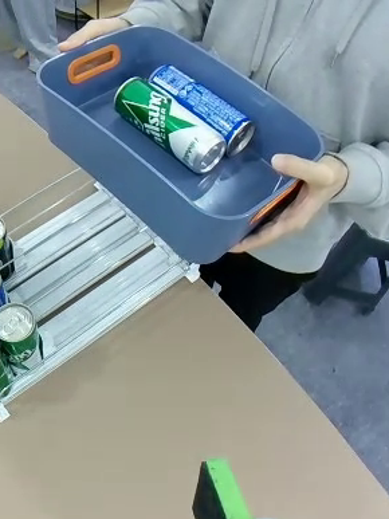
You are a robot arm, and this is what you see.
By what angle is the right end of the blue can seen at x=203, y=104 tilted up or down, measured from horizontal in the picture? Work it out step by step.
Ends: right x=251, y=140; left x=154, y=70
Result: Down by 36°.
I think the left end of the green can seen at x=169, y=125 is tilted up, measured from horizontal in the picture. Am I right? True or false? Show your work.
Ends: left x=118, y=89; right x=218, y=162
Result: True.
